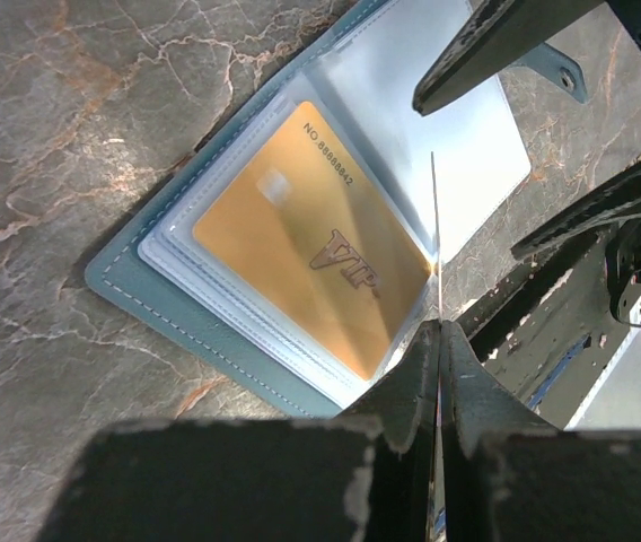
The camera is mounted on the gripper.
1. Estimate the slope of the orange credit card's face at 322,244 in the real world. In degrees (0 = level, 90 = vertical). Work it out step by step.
Normal (right, down, forward): [0.59, 0.14, -0.79]
Up: [0.58, 0.16, -0.80]
Result: 1 degree
